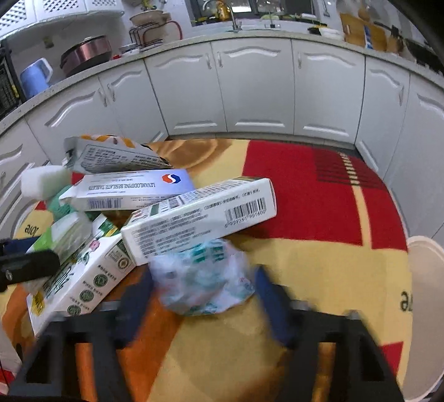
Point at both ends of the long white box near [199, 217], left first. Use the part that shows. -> [123, 241] and [275, 193]
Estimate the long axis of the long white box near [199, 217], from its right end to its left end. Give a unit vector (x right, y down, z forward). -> (-0.92, 0.28, -0.29)
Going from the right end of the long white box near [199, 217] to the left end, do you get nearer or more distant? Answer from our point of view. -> nearer
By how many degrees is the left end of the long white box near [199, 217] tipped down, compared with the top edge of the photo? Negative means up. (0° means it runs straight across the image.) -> 17
